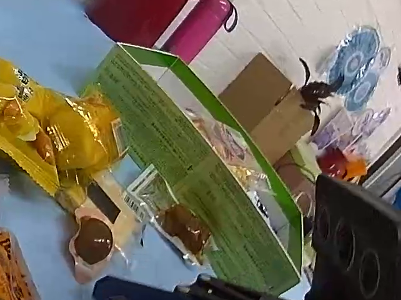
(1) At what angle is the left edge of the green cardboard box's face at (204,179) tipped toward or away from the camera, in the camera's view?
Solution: 14 deg away
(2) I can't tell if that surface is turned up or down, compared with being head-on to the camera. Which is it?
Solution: down
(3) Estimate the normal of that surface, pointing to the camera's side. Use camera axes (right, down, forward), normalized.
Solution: x=-0.24, y=0.15, z=-0.96
